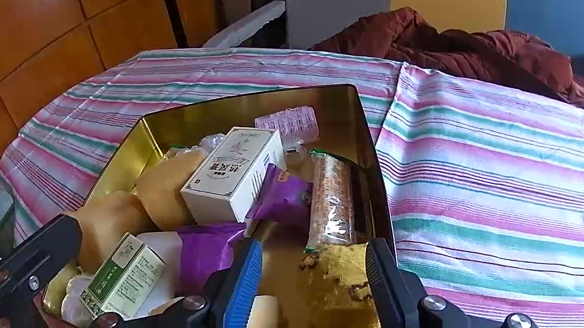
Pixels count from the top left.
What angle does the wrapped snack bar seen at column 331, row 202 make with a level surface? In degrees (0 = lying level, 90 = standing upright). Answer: 1°
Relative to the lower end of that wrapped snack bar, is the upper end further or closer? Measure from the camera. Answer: Further
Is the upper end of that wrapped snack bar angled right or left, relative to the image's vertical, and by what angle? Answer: 0°
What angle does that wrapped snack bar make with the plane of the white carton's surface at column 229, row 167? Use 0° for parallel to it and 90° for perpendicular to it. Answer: 4°
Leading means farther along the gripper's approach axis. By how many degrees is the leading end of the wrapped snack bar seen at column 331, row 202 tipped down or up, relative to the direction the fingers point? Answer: Up by 28°
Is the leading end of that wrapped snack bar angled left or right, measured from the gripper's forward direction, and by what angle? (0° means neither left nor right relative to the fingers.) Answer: Right by 3°
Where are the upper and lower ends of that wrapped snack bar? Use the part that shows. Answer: column 331, row 153 and column 330, row 252
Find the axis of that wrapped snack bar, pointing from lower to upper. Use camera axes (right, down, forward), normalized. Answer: (0.10, -0.68, 0.73)
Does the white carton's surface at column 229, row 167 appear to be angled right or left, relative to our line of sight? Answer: Left
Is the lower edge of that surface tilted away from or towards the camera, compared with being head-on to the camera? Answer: Towards the camera
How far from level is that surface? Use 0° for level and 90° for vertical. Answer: 5°
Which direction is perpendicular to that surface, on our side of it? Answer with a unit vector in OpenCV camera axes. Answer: (-0.17, -0.78, -0.61)
